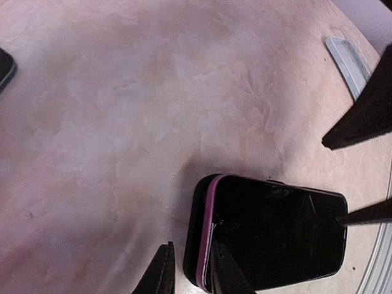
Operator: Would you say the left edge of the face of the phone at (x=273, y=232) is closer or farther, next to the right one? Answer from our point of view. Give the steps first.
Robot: Normal (right, down, forward): [0.34, -0.21, -0.92]
Result: closer
